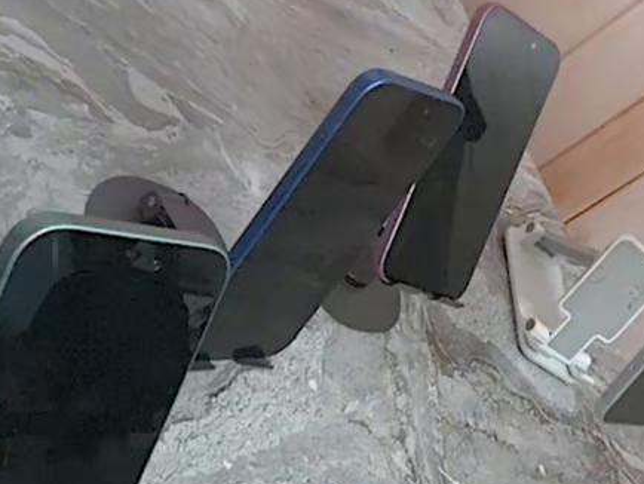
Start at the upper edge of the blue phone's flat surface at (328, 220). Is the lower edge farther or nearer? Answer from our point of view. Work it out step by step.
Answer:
Normal (right, down, forward): x=0.52, y=0.70, z=-0.48
Result: Farther.
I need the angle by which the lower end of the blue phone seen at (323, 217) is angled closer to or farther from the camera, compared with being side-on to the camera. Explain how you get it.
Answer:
Ends: lower (220, 367); upper (424, 71)
Axis, upper to lower (right, down, forward): x=-0.52, y=0.71, z=0.47
Result: Farther by 28 degrees.
